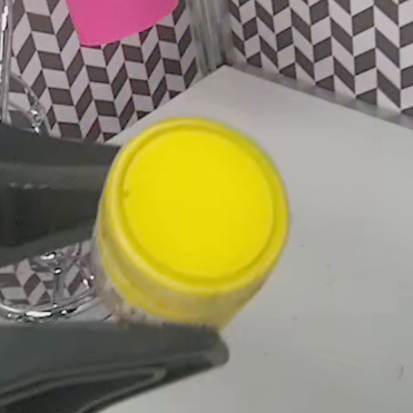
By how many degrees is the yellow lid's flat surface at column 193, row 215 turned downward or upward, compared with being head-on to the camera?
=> Up by 15°
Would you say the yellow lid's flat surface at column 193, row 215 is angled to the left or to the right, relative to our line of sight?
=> Right
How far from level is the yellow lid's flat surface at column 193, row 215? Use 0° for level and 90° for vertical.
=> 42°
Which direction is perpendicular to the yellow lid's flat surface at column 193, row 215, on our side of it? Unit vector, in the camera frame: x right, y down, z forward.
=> x=0.24, y=-0.27, z=-0.93
